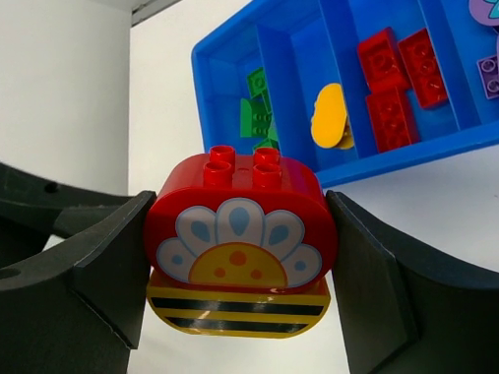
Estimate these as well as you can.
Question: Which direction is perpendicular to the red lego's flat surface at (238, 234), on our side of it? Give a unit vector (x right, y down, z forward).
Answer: (-0.02, 0.41, -0.91)

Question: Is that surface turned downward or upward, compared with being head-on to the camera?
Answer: Downward

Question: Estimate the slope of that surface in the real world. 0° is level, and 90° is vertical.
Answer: 48°

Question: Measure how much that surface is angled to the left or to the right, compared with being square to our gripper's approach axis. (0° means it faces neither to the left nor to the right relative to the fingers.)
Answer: 2° to the left

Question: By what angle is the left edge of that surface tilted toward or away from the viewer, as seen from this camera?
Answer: 3° away from the viewer

